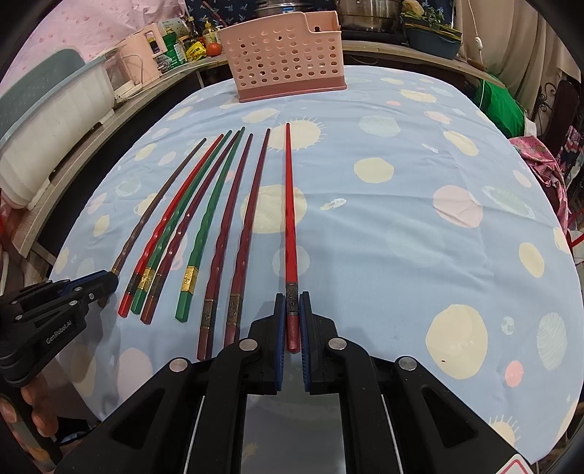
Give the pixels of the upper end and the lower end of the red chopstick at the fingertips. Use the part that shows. [287, 123] and [293, 353]
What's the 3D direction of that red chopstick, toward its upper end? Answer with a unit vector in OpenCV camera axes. x=-0.02, y=-0.80, z=0.60
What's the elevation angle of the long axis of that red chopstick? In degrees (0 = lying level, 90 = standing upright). 2°.
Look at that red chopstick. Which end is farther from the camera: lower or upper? Upper.
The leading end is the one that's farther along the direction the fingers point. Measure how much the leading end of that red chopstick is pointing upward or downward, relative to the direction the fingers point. Up by 40°.
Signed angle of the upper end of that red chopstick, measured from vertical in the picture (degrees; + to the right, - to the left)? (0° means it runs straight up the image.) -1
